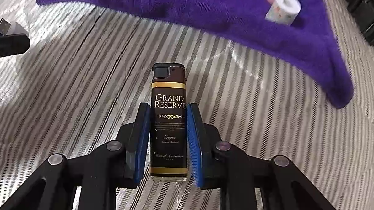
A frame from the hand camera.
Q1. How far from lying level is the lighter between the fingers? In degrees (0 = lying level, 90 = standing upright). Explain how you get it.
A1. Ends: lower (168, 180); upper (170, 62)
Axis, upper to lower (right, down, forward): (0.02, 0.97, -0.24)
Up: (0.05, -0.28, -0.96)
Result: 2 deg

